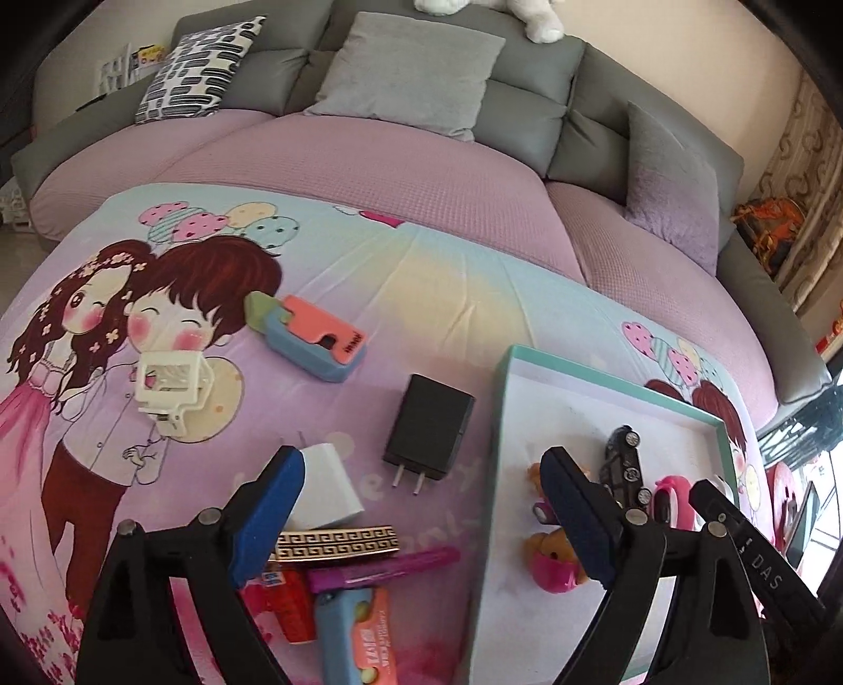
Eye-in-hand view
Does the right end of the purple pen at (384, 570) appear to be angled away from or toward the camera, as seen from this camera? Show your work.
Ends: right (459, 549); left (308, 583)
Axis, left to right (right, down, forward): x=0.84, y=0.11, z=0.54
Result: away

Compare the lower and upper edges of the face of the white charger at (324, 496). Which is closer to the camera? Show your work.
Normal (right, down, forward): x=0.29, y=-0.66, z=-0.69
Result: lower

